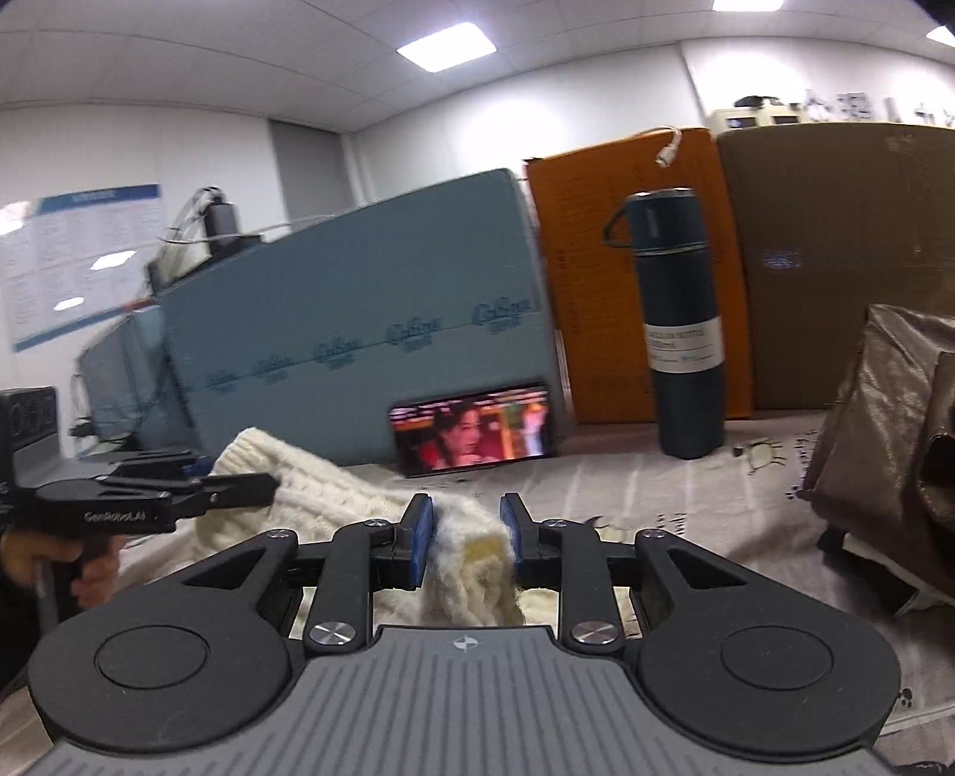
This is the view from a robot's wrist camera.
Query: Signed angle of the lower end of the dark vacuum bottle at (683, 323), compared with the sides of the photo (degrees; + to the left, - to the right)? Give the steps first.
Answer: Ends: lower (695, 458); upper (656, 190)
Result: -8
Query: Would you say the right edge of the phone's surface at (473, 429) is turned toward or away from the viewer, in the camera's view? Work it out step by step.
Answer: Normal (right, down, forward): x=-0.15, y=0.01, z=-0.99
Result: toward the viewer
